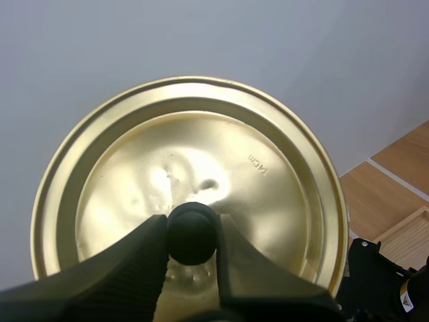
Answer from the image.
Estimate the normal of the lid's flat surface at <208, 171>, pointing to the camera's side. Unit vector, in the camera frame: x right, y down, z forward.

[-0.02, -0.10, -0.99]

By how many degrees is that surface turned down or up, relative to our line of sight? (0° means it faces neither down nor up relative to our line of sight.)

Up by 3°.

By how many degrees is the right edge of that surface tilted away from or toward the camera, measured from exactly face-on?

Toward by 3°.

